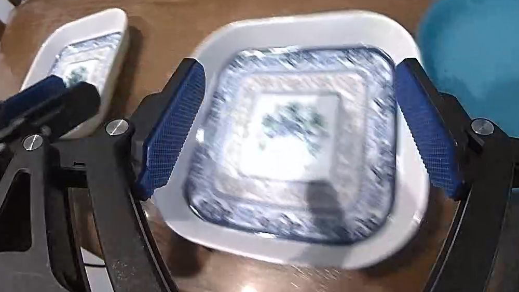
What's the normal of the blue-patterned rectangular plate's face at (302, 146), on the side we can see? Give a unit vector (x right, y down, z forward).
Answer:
x=-0.38, y=-0.32, z=-0.87
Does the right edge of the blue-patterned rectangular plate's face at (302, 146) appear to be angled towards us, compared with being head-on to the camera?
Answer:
yes
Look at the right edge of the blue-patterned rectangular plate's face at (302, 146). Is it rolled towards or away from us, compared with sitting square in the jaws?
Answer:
towards
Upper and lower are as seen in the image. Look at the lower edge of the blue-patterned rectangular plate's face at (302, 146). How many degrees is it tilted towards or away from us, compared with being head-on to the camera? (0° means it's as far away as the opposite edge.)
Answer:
18° towards
